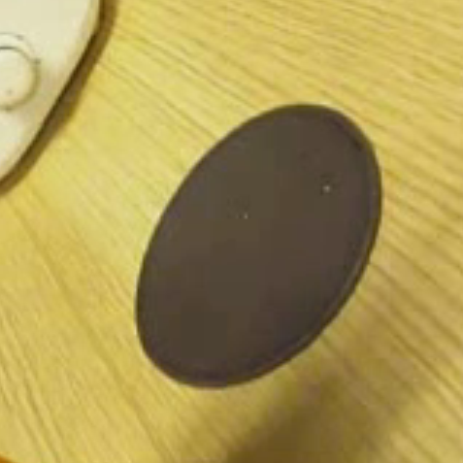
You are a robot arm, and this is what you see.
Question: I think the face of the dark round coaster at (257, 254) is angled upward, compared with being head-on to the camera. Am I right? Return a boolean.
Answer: True

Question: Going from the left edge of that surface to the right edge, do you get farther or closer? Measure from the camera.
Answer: Closer.

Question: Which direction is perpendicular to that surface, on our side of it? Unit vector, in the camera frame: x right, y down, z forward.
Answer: (-0.67, -0.38, -0.64)

